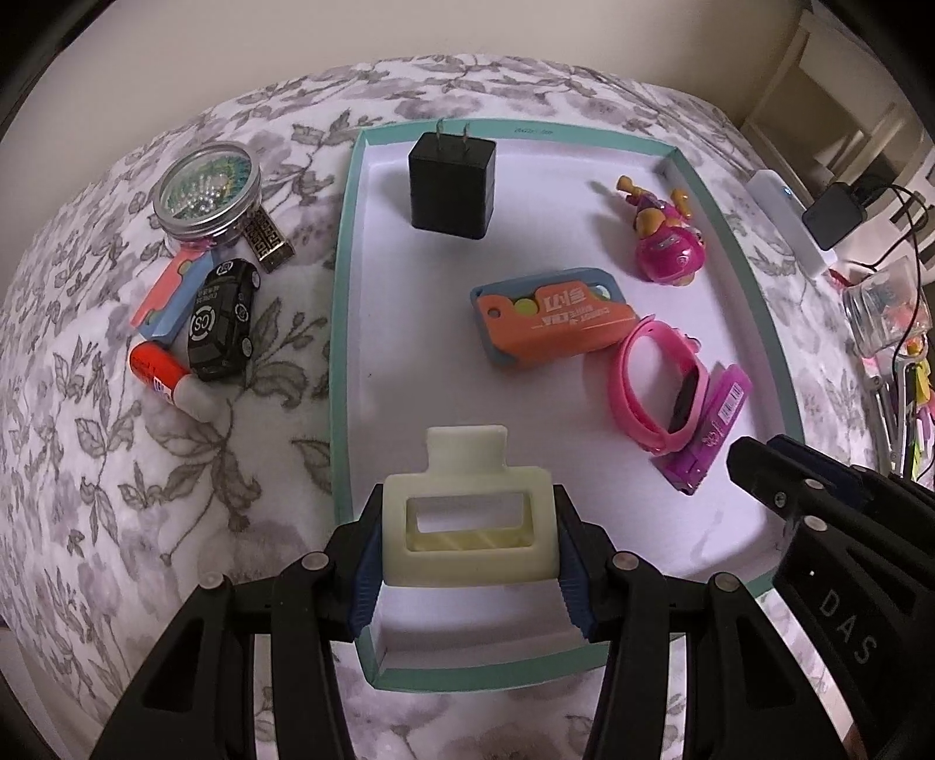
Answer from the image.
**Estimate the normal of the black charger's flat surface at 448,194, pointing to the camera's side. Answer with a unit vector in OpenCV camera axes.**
[-0.24, 0.89, -0.38]

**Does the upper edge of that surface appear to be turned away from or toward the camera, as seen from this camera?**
toward the camera

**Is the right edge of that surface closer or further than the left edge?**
closer

